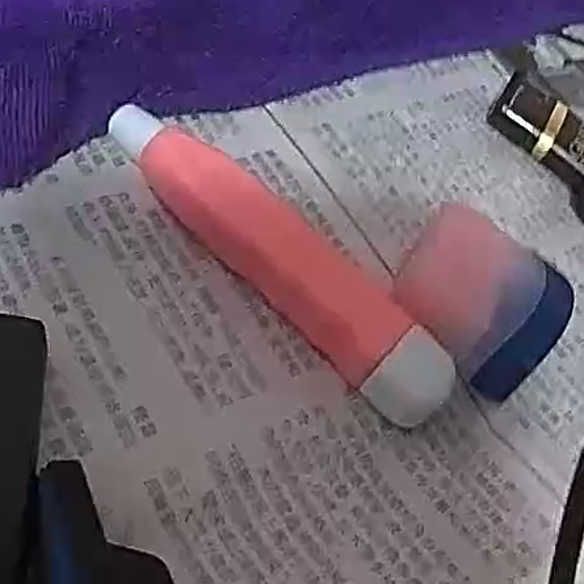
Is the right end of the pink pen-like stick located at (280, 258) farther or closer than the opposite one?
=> closer
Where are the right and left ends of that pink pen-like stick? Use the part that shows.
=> (438, 409) and (113, 115)
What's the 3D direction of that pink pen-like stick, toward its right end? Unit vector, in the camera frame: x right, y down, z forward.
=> (0.74, 0.66, -0.15)
